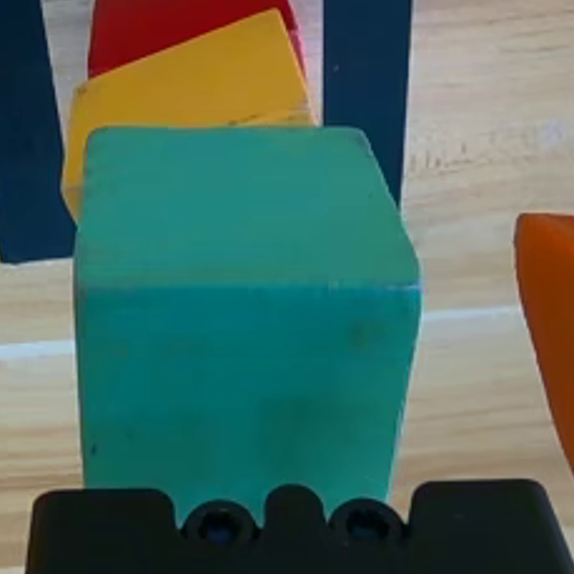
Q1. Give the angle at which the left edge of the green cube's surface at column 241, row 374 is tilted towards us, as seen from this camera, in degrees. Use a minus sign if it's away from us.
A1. 5

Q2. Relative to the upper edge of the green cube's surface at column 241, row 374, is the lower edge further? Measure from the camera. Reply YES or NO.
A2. YES

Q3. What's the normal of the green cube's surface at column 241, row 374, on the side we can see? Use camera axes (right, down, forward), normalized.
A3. x=0.11, y=0.54, z=-0.83

